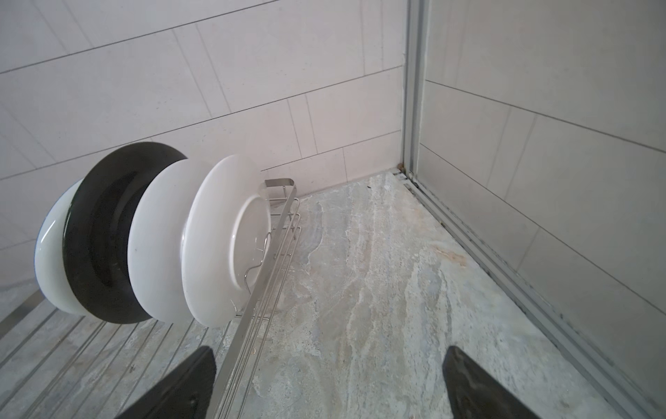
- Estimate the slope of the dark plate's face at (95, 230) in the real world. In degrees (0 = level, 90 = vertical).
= 88°
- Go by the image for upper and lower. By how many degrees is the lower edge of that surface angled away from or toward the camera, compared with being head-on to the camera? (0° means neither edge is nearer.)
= 6° away from the camera
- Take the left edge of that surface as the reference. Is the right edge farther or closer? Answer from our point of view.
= Farther
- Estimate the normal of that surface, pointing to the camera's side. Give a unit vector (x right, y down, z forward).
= [0.93, 0.06, -0.37]
